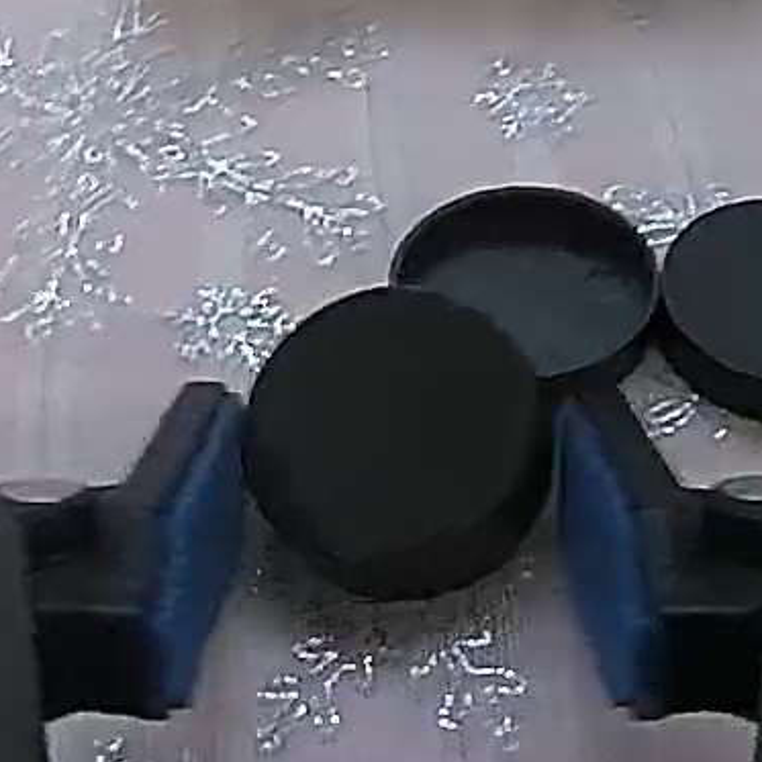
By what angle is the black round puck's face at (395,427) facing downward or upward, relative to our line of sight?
16 degrees upward

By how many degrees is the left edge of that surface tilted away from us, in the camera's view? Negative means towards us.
3

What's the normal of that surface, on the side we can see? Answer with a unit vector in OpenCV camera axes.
[-0.07, -0.31, -0.95]

